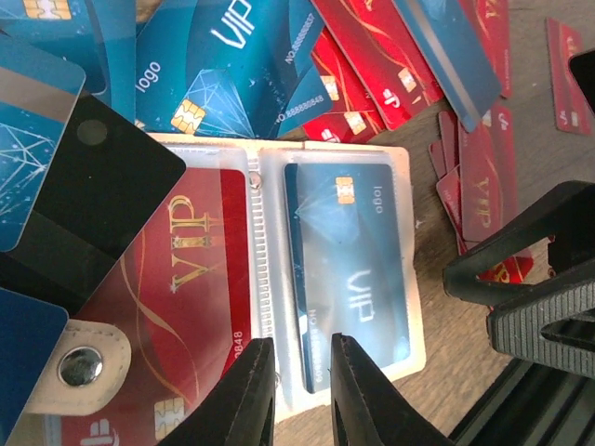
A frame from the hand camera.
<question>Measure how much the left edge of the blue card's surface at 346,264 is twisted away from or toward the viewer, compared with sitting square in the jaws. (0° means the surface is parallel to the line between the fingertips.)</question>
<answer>toward by 33°</answer>
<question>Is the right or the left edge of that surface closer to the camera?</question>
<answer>left</answer>
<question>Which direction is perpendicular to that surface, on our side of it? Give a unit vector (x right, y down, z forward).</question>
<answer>[0.53, -0.09, -0.85]</answer>
